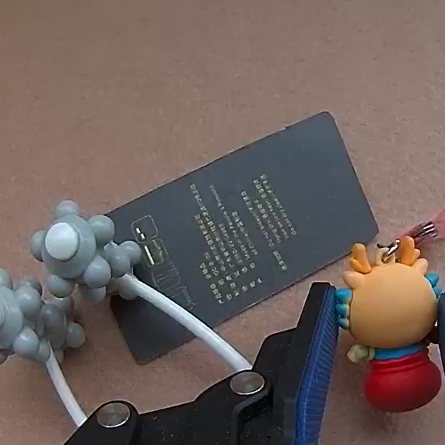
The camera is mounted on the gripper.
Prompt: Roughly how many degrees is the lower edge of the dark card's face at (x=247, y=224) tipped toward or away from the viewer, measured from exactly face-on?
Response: 17 deg toward

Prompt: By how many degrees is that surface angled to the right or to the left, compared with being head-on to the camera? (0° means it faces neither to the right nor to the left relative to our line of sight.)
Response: 0 deg

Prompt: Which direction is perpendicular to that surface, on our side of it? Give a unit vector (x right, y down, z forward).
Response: [-0.05, -0.29, -0.96]

